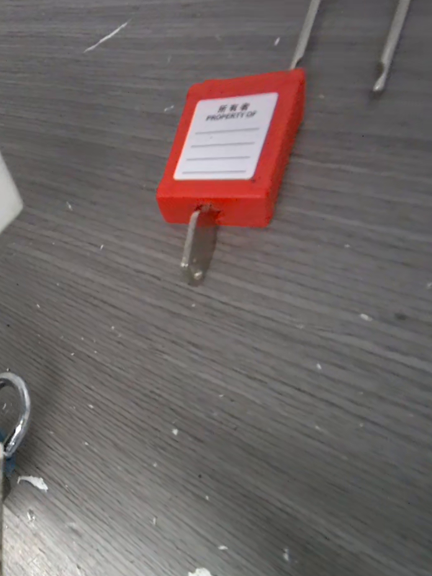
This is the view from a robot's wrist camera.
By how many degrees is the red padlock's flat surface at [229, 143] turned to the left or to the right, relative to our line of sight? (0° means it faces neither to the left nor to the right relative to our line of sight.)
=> 12° left
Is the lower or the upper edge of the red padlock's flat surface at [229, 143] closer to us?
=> lower
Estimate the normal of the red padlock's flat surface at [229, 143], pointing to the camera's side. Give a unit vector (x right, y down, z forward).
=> x=-0.14, y=-0.37, z=-0.92
